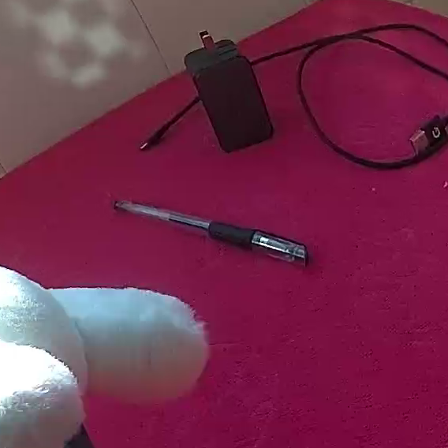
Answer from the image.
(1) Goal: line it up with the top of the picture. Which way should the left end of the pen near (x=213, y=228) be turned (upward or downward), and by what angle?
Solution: Turn it 16° down
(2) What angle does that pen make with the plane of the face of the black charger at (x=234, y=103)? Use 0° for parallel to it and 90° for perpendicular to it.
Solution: 44°
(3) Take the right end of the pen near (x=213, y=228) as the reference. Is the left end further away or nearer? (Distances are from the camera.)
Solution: Further away
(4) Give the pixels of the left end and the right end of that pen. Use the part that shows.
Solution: (x=114, y=203) and (x=310, y=258)
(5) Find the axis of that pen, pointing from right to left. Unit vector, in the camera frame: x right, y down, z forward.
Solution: (-0.80, -0.19, 0.57)
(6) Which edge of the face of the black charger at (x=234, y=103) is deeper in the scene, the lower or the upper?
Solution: Lower
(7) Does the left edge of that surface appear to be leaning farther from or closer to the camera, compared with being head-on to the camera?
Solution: Closer
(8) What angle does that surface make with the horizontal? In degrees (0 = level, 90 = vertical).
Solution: 88°
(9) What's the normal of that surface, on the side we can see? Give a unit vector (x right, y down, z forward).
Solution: (0.16, 0.59, -0.79)
